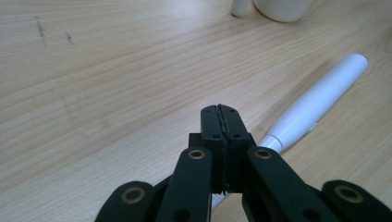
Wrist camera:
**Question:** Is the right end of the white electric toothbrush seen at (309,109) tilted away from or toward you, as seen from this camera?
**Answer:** Away

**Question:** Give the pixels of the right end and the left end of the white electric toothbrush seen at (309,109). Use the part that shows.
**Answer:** (363,56) and (265,151)

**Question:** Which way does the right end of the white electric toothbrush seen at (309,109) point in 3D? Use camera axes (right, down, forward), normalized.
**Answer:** x=0.76, y=-0.54, z=0.35

